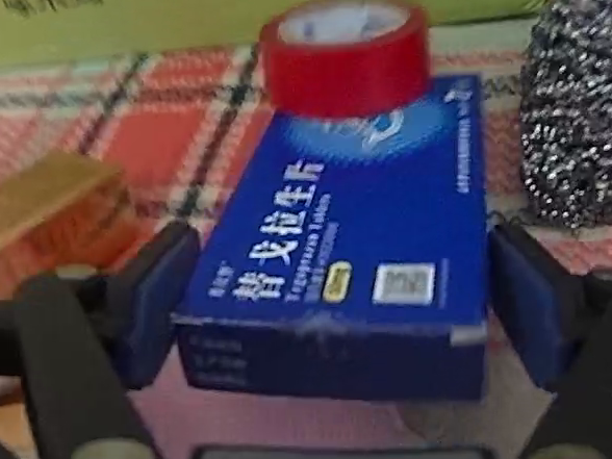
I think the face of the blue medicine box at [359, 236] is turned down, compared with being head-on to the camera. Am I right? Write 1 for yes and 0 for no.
0
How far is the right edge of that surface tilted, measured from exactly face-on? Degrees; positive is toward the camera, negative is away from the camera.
5
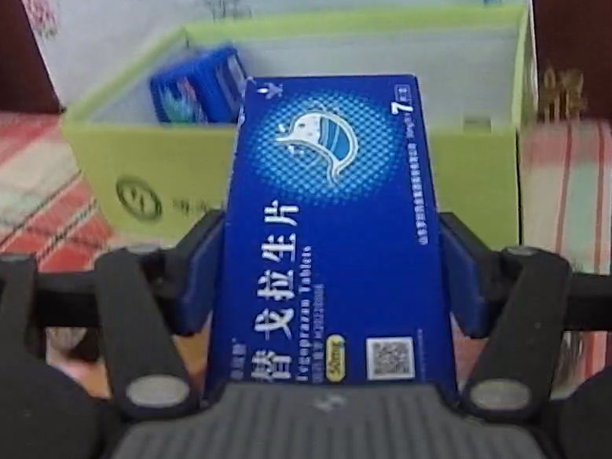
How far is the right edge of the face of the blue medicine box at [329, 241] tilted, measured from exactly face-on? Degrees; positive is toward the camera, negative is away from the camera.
5
